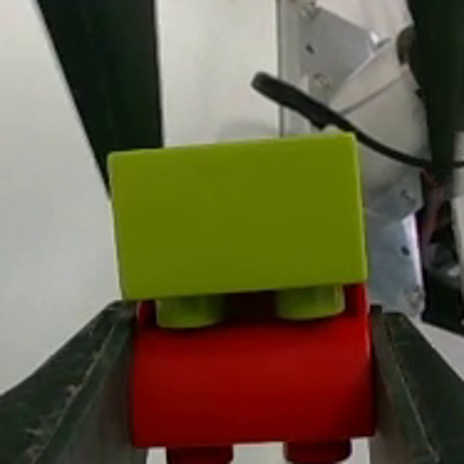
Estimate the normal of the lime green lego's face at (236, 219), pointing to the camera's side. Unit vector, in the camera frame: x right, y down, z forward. x=-0.11, y=0.07, z=-0.99
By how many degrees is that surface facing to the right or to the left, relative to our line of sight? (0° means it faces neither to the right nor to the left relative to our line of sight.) 6° left.
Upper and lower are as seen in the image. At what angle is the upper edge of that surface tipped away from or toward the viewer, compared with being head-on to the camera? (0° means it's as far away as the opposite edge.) 3° toward.
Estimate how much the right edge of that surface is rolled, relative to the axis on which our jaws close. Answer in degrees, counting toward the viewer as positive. 2
